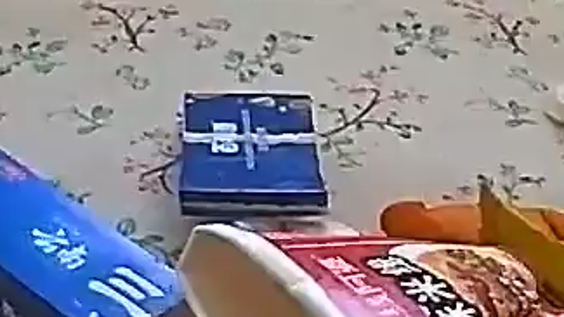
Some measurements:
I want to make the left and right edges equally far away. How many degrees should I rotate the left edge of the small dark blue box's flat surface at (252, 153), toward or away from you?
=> Turn it away from me by 2°.
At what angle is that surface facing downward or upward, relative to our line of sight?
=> Up by 62°.
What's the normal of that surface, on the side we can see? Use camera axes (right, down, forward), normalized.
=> [0.03, -0.88, -0.48]
